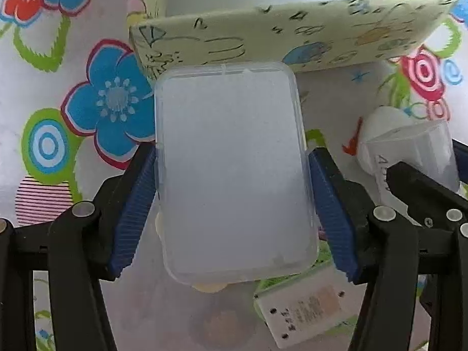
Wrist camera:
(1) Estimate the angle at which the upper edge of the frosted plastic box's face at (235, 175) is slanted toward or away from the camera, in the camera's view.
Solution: Away from the camera by 2 degrees.
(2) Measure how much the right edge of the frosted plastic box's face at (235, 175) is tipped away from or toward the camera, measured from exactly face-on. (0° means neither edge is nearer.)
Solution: Away from the camera by 2 degrees.
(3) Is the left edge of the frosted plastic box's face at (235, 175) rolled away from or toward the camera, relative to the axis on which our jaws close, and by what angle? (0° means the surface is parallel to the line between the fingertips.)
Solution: Toward the camera by 1 degree.
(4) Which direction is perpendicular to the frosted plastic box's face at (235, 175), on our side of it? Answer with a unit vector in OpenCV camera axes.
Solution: (0.04, -0.03, -1.00)
